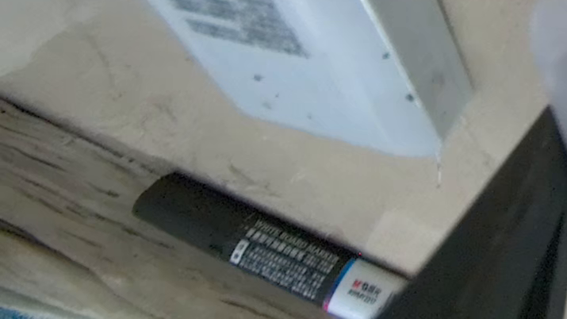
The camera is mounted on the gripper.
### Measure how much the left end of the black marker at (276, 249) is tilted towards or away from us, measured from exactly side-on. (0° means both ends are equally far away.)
19 degrees away from us

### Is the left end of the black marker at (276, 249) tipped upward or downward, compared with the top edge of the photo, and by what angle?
23 degrees upward

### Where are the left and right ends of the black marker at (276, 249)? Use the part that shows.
(142, 192) and (396, 299)

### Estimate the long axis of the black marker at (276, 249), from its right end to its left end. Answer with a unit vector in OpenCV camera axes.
(-0.80, -0.47, 0.37)

